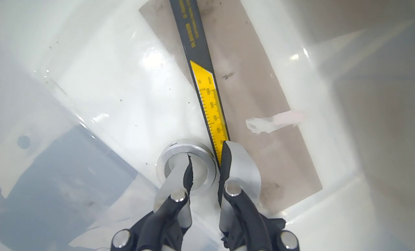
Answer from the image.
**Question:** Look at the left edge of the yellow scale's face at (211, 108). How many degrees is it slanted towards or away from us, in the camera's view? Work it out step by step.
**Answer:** Normal (right, down, forward): x=0.15, y=0.15, z=-0.98
Result: 10° towards.

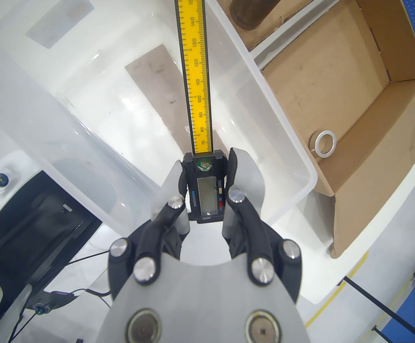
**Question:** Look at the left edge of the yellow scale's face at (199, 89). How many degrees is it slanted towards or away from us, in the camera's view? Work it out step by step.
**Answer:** Normal (right, down, forward): x=0.10, y=0.48, z=-0.87
Result: 3° towards.

